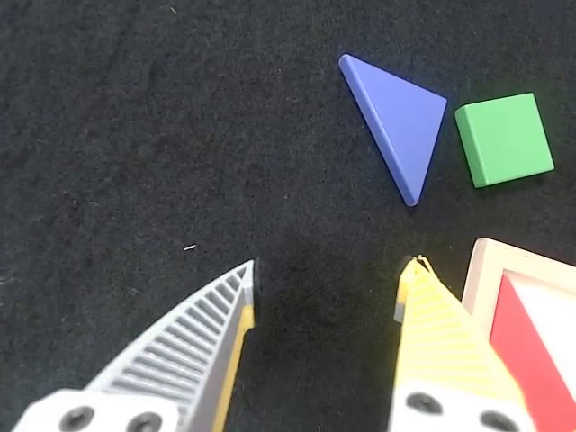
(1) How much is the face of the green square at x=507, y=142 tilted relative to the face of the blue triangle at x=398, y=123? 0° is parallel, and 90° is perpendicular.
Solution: 4 degrees
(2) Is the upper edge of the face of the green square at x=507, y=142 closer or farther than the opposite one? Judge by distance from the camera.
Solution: Farther
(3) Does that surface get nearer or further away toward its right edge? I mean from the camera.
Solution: Further away
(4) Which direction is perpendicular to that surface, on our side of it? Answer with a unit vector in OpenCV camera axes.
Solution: x=0.18, y=-0.07, z=-0.98
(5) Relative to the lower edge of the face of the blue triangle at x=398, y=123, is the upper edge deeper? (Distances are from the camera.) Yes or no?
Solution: Yes
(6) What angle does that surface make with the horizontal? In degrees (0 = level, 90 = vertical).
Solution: 1 degree
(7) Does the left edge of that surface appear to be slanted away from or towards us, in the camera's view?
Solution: Towards
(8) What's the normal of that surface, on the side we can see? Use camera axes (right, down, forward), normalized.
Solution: x=0.23, y=-0.13, z=-0.97
